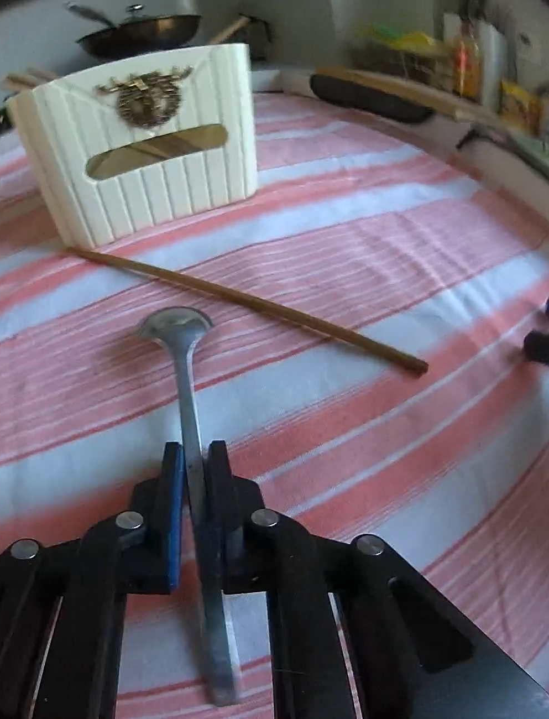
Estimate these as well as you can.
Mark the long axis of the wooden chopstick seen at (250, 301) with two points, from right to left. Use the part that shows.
(427, 369) and (66, 249)

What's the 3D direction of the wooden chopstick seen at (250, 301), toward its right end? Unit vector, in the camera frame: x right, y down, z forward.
[0.91, 0.36, -0.19]

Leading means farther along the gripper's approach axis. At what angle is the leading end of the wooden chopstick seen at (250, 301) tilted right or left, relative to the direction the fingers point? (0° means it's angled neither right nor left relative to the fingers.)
Left by 60 degrees.

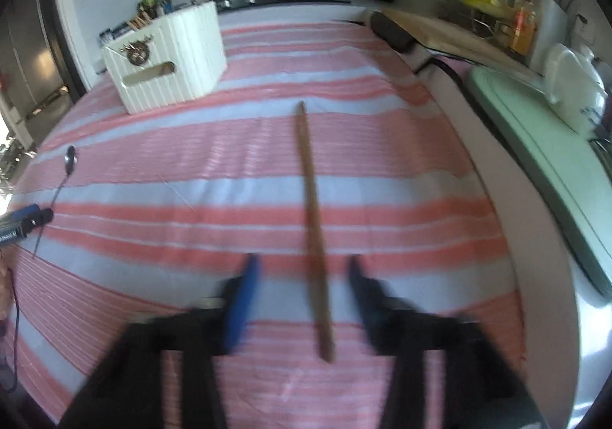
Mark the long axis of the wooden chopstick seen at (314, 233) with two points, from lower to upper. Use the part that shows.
(327, 363) and (300, 101)

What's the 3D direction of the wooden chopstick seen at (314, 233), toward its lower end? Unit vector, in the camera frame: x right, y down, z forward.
[0.07, 0.85, -0.53]

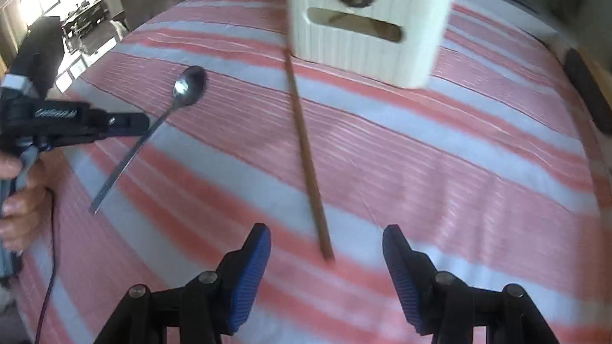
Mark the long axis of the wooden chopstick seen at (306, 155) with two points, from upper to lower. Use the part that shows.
(286, 51) and (328, 260)

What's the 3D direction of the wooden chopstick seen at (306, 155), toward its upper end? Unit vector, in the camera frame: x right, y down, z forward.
[-0.16, -0.83, 0.54]

